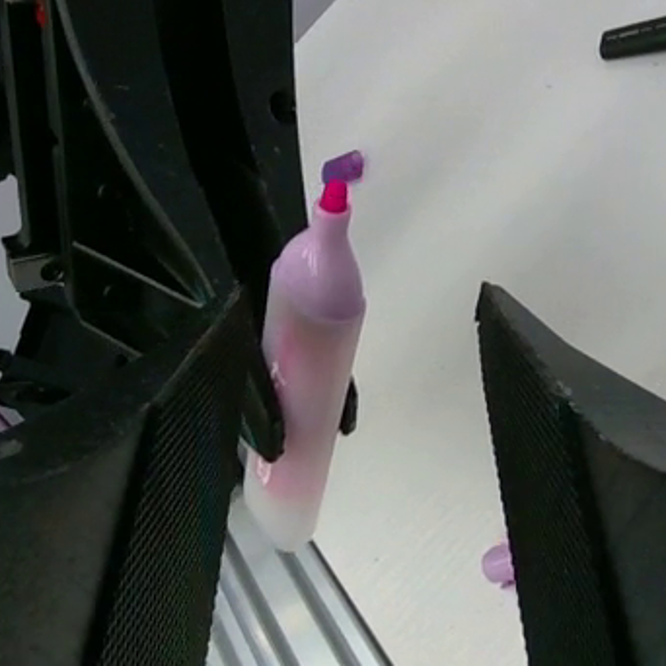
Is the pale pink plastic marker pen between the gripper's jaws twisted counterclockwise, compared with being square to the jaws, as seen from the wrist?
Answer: No
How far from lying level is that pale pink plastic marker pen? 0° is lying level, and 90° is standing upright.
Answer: 44 degrees
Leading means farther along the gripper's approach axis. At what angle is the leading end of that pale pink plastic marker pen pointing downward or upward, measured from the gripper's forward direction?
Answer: Up by 68 degrees
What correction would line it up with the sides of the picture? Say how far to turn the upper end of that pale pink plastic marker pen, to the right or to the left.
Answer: Turn it left by 6 degrees
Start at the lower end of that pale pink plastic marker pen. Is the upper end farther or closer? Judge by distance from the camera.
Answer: Closer
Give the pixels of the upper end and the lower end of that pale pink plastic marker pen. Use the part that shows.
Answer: [332, 180] and [290, 551]
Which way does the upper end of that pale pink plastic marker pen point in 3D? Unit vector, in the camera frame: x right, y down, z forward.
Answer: x=0.10, y=-0.79, z=-0.60
